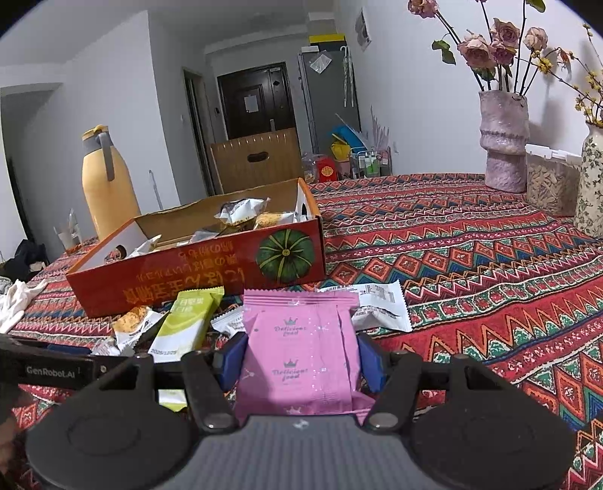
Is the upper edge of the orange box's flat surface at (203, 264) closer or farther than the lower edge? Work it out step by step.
Normal (right, down, forward): x=0.09, y=0.44, z=-0.89
Result: closer
